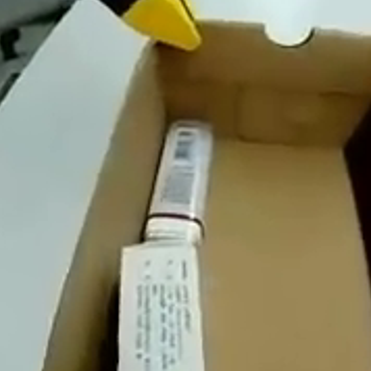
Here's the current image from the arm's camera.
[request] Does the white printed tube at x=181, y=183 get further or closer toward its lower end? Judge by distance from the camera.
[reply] Closer.
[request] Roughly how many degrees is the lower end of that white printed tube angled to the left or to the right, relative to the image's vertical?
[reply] 12° to the left.
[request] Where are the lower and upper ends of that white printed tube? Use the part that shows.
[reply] x=168, y=245 and x=194, y=121
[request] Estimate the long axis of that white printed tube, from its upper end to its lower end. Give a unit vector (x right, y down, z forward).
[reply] x=-0.15, y=0.72, z=-0.68
